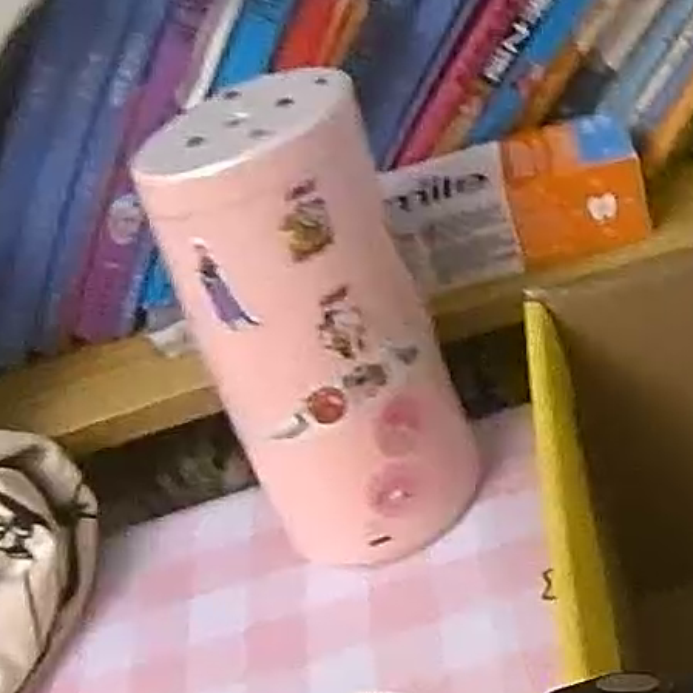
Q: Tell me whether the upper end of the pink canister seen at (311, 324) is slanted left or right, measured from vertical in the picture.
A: left
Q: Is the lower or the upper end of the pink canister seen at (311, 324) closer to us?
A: upper
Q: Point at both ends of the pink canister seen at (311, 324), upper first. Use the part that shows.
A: (237, 86) and (405, 555)
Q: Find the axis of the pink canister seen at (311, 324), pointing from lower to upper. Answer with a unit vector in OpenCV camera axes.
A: x=-0.32, y=-0.84, z=-0.45
